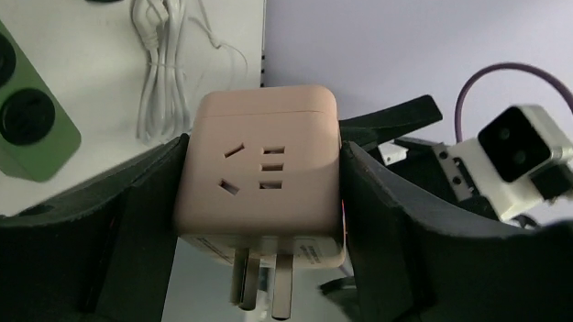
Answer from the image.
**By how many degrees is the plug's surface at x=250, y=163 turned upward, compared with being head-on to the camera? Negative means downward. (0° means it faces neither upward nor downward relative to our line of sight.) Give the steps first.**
Normal (right, down, forward): (-0.12, -0.40, -0.91)
Result: 24

